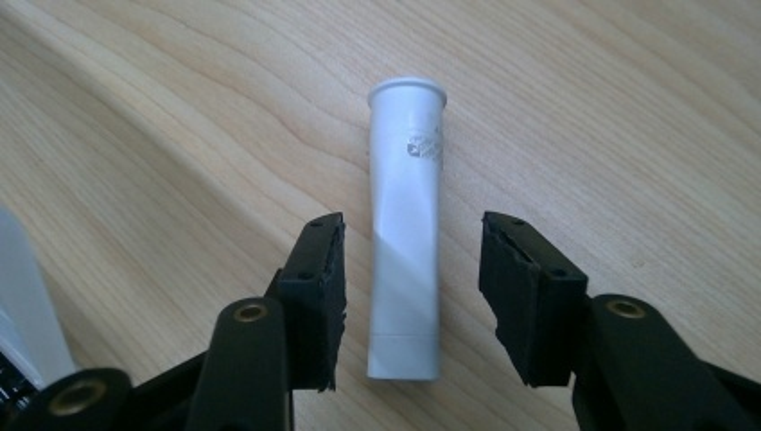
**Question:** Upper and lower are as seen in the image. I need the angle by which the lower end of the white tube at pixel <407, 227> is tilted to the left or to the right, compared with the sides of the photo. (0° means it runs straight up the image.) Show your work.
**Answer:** Ends: lower <406, 379>; upper <407, 78>
Result: 0 degrees

